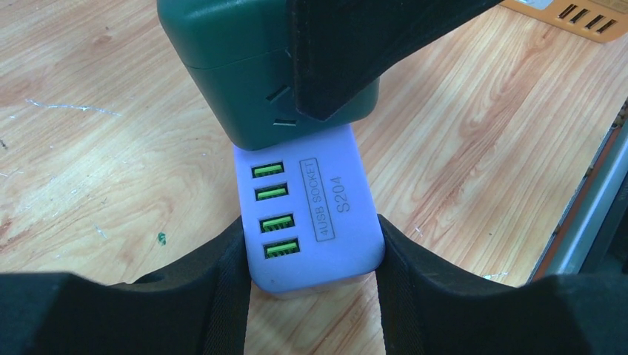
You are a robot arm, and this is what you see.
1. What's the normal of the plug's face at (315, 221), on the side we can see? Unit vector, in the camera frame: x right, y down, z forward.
(-0.04, -0.29, -0.95)
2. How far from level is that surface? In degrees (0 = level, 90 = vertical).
11 deg
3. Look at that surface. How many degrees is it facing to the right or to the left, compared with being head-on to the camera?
2 deg left
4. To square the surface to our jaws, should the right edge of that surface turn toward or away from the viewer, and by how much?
turn it 1 deg away from the viewer
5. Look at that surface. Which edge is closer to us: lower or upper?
lower
